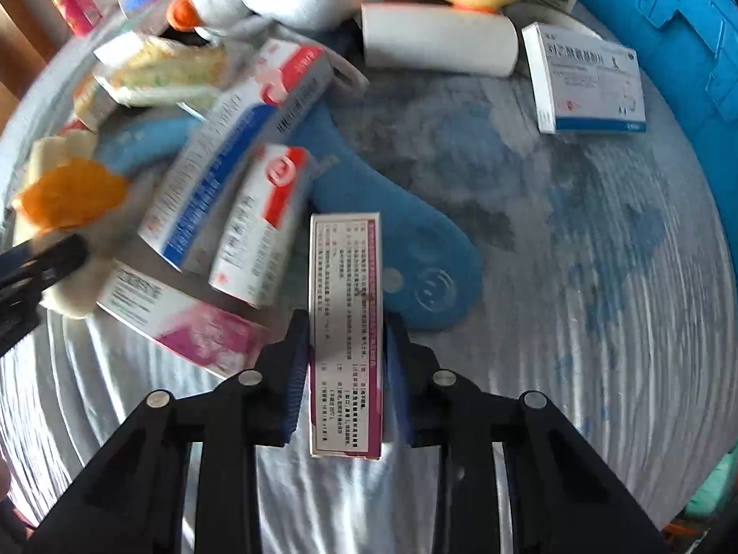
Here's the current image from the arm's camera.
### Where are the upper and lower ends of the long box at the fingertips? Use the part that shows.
(344,213) and (348,459)

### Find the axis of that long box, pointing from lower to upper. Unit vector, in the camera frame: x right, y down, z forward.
[-0.04, -0.97, 0.25]

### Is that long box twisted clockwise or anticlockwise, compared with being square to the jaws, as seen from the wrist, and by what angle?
anticlockwise by 1°

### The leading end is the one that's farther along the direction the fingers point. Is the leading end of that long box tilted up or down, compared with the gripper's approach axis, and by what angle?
up by 54°

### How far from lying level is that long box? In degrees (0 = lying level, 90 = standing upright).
2°

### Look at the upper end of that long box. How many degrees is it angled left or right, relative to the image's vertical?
left by 1°

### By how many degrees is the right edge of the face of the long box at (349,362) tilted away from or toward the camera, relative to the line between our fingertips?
toward by 8°

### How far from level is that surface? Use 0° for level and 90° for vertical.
4°

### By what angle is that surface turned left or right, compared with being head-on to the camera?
left by 7°

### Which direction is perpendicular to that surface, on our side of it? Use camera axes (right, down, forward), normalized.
[-0.06, -0.25, -0.97]

